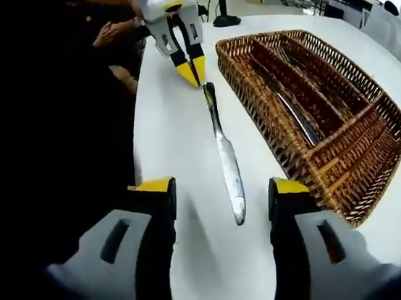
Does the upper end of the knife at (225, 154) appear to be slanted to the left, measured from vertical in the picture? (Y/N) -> Y
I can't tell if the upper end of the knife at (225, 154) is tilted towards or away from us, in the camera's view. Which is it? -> Away from us
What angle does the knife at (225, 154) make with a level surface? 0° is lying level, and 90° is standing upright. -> 1°
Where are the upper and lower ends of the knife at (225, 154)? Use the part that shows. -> (206, 82) and (245, 223)
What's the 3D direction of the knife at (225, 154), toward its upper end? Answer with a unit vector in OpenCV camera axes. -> (-0.15, -0.87, 0.46)
